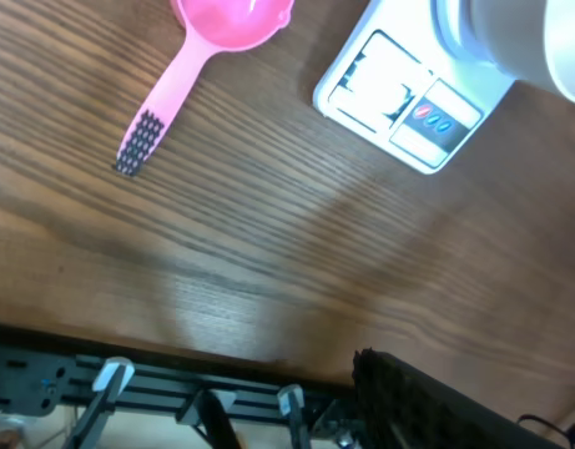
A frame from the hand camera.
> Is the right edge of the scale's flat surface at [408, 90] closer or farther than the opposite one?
Farther.
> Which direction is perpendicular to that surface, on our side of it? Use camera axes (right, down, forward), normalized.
[0.43, 0.54, -0.72]
